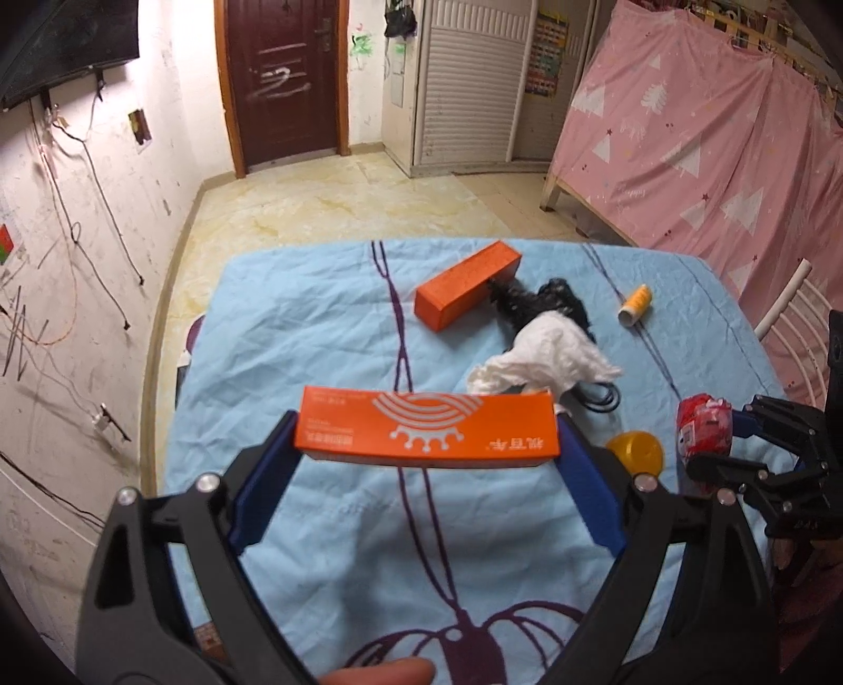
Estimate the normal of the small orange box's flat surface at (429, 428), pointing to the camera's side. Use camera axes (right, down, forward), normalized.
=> (0.03, -0.55, -0.84)
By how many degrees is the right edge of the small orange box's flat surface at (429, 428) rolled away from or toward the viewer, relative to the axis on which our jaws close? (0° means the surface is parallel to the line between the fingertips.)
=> 1 deg away from the viewer
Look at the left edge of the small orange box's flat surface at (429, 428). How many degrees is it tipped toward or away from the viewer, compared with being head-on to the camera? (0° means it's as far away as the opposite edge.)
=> 3 deg toward the viewer
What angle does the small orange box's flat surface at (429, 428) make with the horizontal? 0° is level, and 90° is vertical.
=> 5 deg
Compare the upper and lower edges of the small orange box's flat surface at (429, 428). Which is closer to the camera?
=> the lower edge
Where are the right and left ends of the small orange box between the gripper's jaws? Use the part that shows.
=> (559, 429) and (295, 421)
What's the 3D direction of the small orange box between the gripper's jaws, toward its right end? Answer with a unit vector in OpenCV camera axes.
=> (1.00, 0.04, 0.01)
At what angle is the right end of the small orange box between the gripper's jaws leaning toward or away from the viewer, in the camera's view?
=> 2 deg away from the viewer
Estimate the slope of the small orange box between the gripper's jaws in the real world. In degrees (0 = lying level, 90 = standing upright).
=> 3 deg
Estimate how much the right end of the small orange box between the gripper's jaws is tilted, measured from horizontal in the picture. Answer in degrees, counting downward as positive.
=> 2
